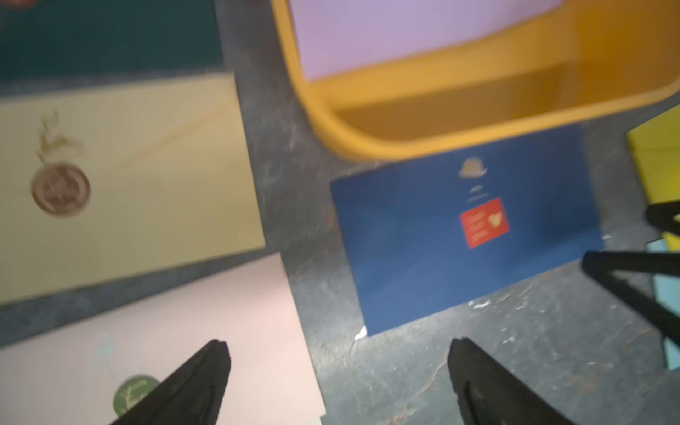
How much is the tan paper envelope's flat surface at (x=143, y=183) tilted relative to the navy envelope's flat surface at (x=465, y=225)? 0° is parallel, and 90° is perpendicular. 0 degrees
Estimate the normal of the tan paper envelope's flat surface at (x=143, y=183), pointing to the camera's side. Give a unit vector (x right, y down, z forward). (0.17, -0.01, -0.99)
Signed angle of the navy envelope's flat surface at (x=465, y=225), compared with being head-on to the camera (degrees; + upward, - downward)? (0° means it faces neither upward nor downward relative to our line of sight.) -3
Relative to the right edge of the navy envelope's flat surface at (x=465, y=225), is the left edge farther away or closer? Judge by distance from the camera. closer
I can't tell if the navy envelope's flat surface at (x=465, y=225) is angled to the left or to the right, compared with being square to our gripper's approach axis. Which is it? right
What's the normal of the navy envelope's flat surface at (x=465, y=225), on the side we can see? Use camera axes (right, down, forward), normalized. (0.17, -0.01, -0.99)
